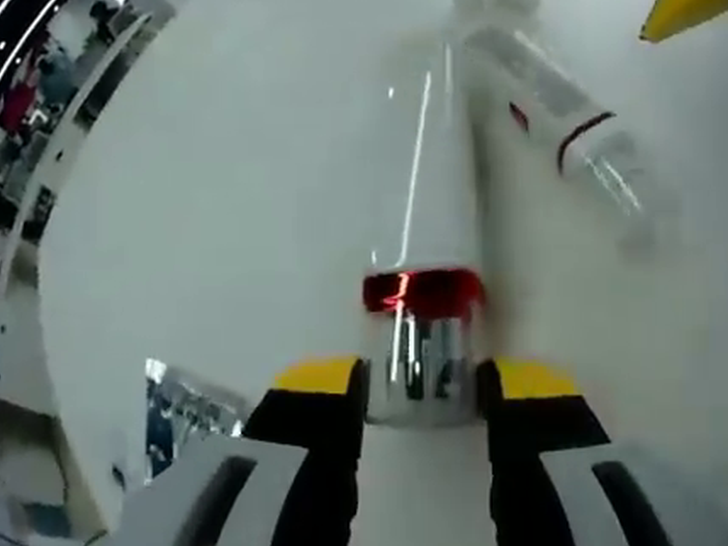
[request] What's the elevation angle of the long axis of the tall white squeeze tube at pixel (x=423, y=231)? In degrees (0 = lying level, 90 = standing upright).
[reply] 2°
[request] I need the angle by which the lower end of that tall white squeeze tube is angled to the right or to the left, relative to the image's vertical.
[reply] 2° to the left
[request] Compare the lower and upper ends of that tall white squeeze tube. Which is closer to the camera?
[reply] the lower end
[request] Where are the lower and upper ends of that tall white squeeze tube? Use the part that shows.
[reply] (x=418, y=426) and (x=429, y=35)
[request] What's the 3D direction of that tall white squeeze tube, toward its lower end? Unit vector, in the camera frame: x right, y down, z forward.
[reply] x=-0.09, y=0.95, z=-0.29
